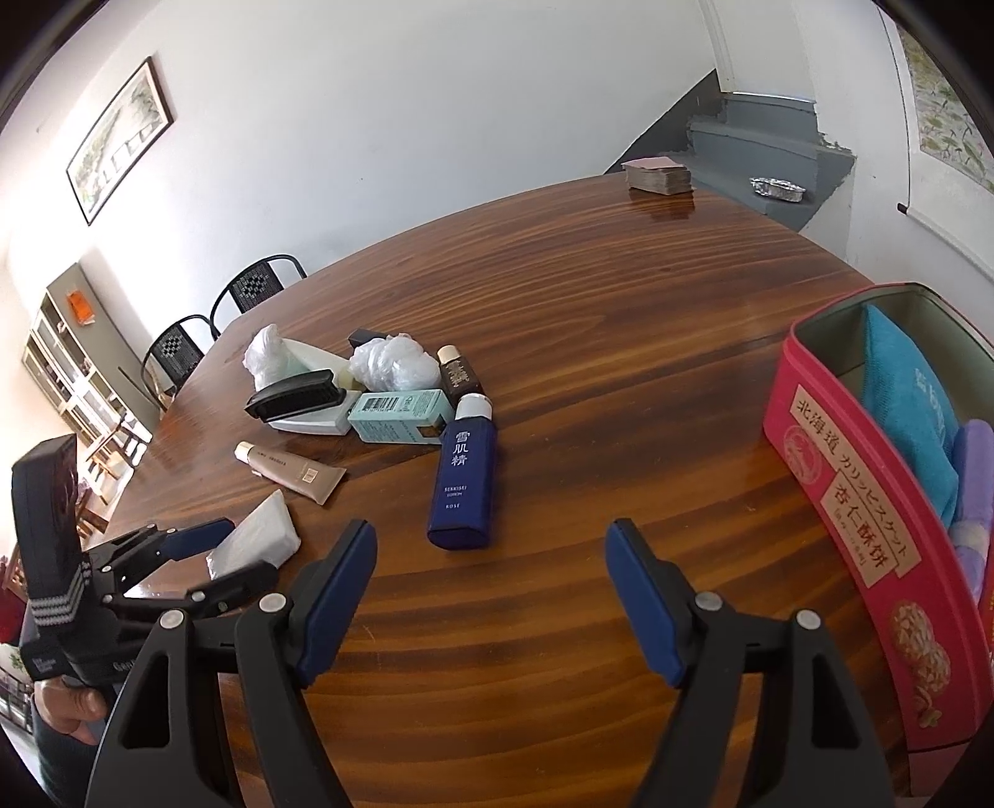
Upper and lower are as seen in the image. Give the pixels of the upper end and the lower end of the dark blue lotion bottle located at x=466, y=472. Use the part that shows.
x=475, y=393 and x=457, y=551

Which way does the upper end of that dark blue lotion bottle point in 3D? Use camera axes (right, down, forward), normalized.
[0.04, -0.70, 0.71]

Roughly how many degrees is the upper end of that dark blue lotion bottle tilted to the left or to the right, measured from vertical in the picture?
7° to the right

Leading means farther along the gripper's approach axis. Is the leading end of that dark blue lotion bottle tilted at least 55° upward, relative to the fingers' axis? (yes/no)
no

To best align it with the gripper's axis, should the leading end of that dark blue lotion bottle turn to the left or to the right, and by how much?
turn it 4° to the left

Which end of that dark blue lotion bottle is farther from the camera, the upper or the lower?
the upper end

